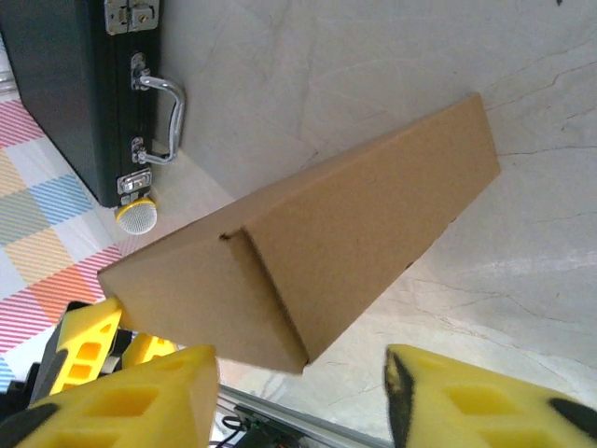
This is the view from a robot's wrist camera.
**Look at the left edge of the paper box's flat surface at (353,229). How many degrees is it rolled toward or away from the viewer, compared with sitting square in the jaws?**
37° toward.

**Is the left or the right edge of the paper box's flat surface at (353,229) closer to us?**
Left.

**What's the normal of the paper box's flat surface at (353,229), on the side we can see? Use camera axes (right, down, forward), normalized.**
(0.60, -0.11, -0.79)

